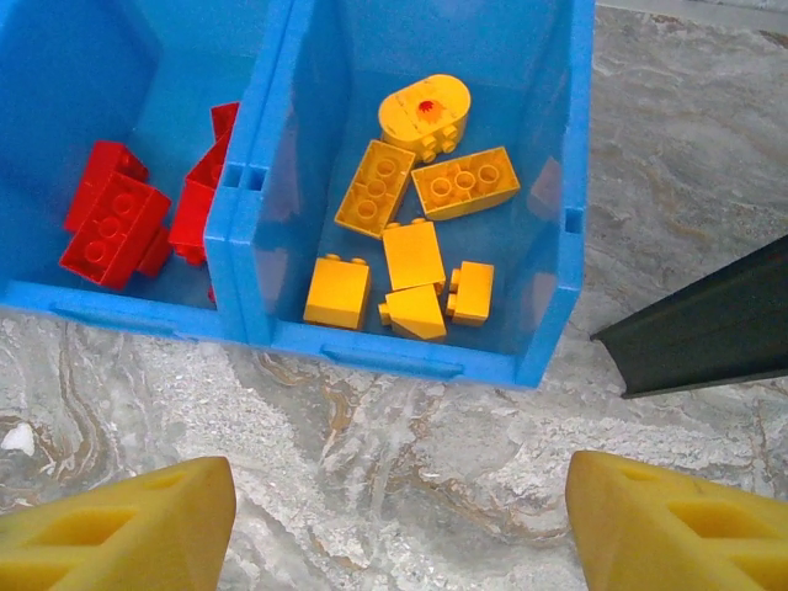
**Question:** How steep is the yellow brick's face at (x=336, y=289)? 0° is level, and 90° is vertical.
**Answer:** 1 degree

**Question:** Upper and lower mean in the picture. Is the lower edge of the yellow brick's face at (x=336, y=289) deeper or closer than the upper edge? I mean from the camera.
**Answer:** Closer

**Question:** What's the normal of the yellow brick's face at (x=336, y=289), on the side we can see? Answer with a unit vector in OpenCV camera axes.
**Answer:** x=0.00, y=-0.27, z=-0.96

